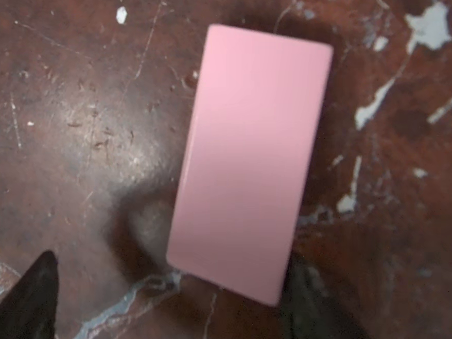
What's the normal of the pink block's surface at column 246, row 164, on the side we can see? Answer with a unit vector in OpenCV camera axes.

[-0.16, 0.28, -0.94]

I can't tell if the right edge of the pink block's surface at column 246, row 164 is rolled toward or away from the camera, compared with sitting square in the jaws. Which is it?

Toward

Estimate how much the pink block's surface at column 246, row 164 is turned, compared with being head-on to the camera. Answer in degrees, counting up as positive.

-16

